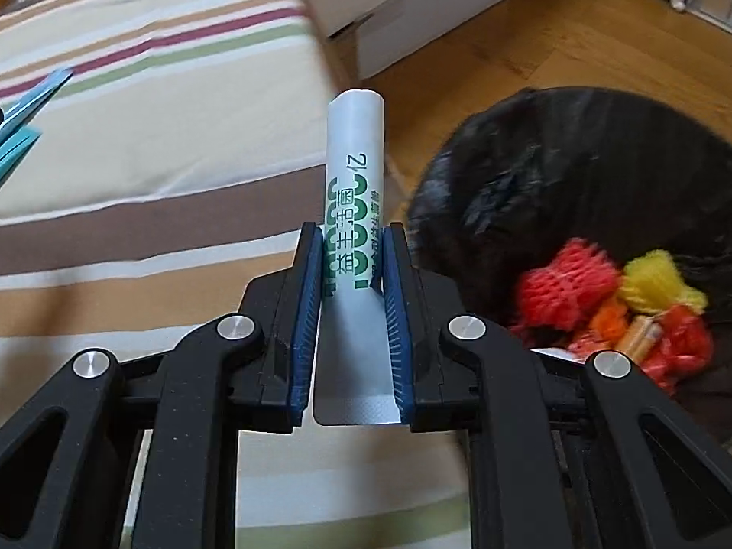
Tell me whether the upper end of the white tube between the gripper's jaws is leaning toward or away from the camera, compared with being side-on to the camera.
away
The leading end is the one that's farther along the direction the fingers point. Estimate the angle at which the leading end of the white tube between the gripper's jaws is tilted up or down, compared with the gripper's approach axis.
up by 38°
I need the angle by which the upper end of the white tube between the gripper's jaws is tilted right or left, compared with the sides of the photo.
right by 1°
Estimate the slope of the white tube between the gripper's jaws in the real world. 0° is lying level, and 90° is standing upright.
7°
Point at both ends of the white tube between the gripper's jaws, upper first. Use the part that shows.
(x=356, y=90) and (x=350, y=425)
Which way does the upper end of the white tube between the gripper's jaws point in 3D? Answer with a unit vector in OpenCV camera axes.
(0.00, -0.95, 0.33)
